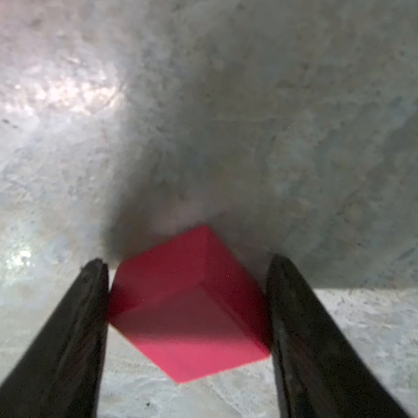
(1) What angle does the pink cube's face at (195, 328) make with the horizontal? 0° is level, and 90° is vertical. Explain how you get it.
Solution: Normal (right, down, forward): x=-0.04, y=0.70, z=-0.71
Up: x=-0.01, y=0.69, z=-0.73
Result: 2°
